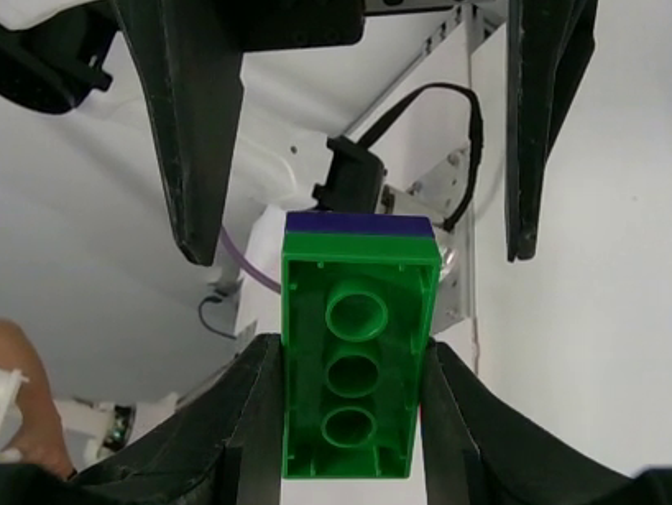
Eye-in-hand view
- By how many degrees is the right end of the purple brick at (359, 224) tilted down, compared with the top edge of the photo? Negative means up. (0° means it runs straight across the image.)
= 1
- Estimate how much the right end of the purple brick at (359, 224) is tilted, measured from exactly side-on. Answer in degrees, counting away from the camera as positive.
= 2
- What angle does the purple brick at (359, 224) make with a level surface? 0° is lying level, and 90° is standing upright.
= 59 degrees
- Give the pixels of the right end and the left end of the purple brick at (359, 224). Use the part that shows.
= (433, 226) and (286, 222)
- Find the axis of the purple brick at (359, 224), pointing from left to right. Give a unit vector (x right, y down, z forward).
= (1.00, 0.02, 0.00)
